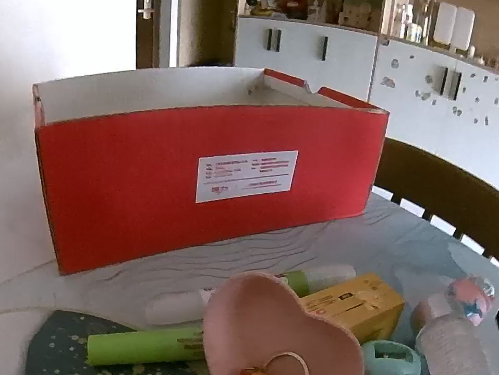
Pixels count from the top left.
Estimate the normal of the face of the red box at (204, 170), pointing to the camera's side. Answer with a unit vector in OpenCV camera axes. x=0.47, y=0.46, z=-0.75
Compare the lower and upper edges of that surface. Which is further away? The lower edge.
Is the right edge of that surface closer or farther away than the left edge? Farther away.
